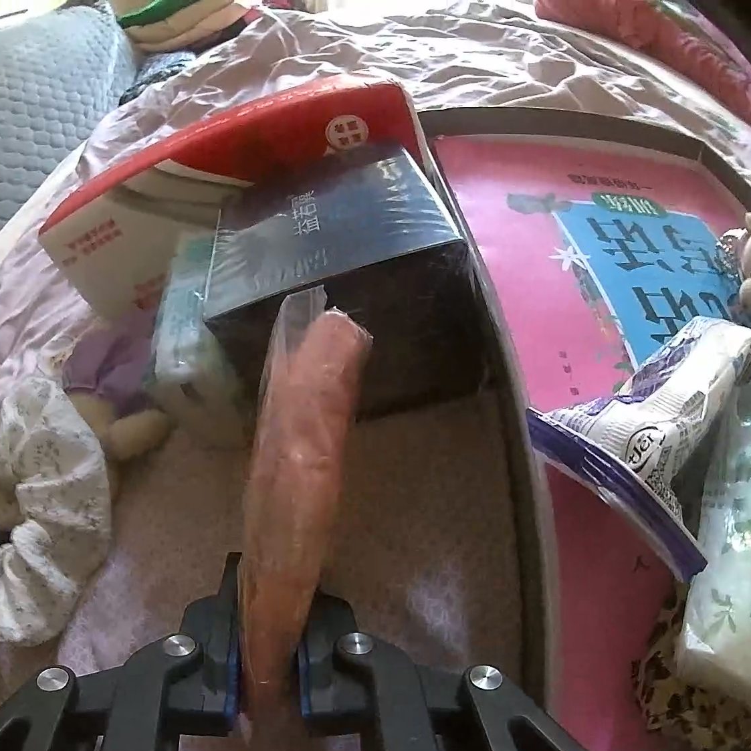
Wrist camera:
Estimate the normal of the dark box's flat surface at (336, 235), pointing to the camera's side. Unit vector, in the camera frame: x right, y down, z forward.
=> x=-0.23, y=-0.55, z=-0.80
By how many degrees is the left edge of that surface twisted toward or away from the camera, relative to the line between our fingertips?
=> Away from the camera by 26°.
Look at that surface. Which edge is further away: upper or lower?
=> The upper edge.
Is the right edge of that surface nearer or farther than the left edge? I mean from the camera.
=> Nearer.
